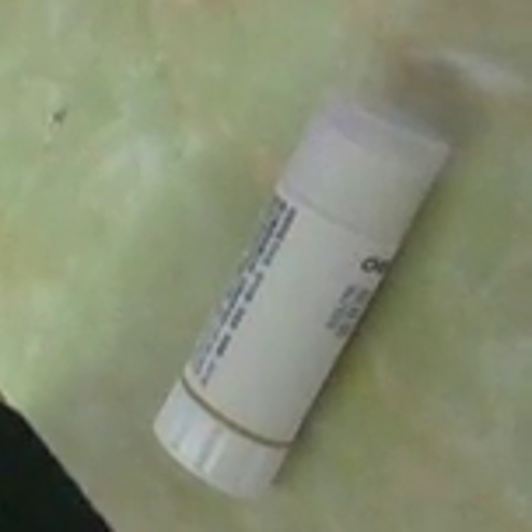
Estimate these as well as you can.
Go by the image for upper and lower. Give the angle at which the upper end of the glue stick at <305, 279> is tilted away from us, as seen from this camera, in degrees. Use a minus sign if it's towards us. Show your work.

Ends: upper <407, 82>; lower <201, 479>
Axis, lower to upper (right, down, forward): x=0.46, y=-0.85, z=-0.24
Result: -14

